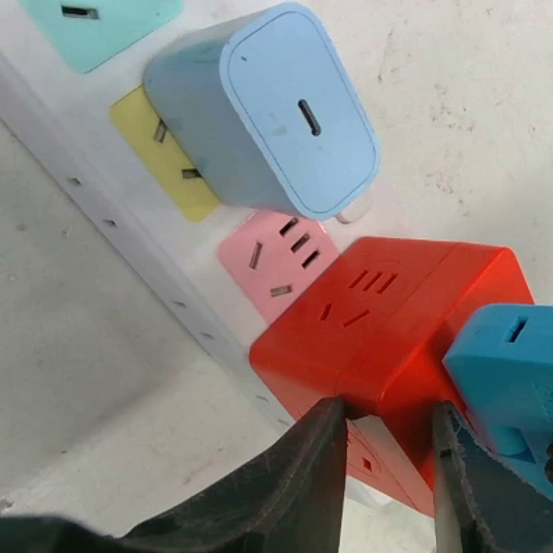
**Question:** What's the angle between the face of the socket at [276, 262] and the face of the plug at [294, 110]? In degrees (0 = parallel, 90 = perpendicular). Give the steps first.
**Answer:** Normal (right, down, forward): [0.51, 0.09, -0.85]
Other normal: [0.47, 0.15, -0.87]
Result: 4 deg

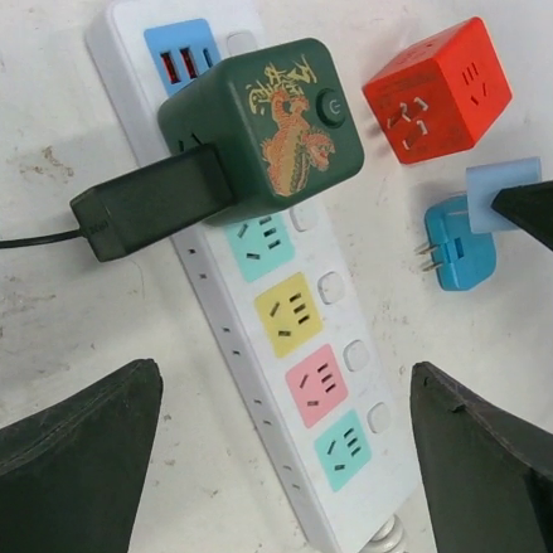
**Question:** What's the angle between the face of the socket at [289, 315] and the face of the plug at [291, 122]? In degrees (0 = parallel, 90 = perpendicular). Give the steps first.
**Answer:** Normal (right, down, forward): [0.59, -0.04, -0.81]
Other normal: [0.57, -0.04, -0.82]
Result: 1 deg

